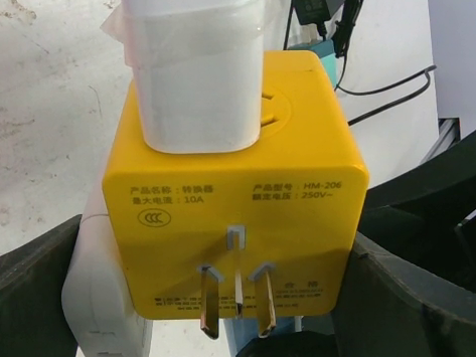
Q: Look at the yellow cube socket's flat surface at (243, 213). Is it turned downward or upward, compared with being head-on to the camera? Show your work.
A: Normal (right, down, forward): x=0.06, y=0.60, z=-0.80
Result: Downward.
